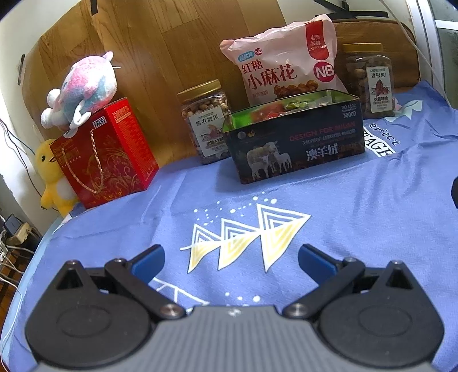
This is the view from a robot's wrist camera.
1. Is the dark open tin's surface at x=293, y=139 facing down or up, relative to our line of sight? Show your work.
Normal (right, down, forward): [-0.04, 0.51, -0.86]
Result: down
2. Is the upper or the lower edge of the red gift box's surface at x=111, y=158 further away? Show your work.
Normal (right, down, forward): [0.01, 0.52, -0.85]
Result: lower
